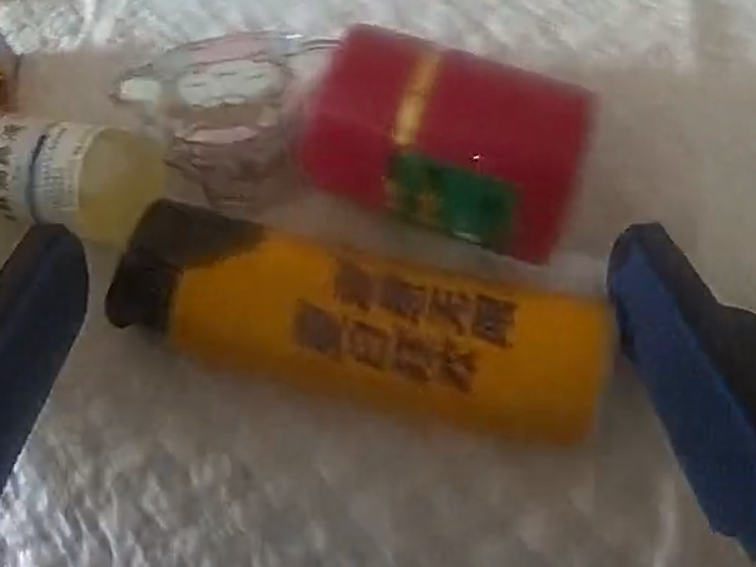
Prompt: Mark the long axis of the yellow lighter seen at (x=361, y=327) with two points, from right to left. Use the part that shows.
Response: (x=607, y=381) and (x=120, y=253)

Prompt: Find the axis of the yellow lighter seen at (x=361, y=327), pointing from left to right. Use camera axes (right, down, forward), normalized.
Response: (0.96, 0.25, -0.15)

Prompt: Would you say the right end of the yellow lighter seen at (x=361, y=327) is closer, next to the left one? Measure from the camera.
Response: Yes.

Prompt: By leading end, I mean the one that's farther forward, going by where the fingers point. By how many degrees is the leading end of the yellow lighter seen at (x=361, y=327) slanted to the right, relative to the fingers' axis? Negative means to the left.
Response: -73

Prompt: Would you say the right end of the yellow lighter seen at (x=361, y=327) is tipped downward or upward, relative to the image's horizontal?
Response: Down.

